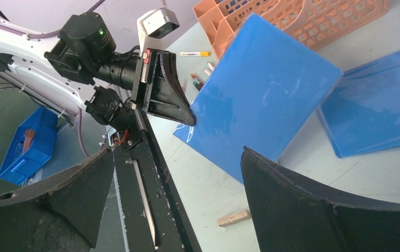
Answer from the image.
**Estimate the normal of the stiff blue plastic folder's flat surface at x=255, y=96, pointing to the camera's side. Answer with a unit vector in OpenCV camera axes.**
(-0.16, 0.19, -0.97)

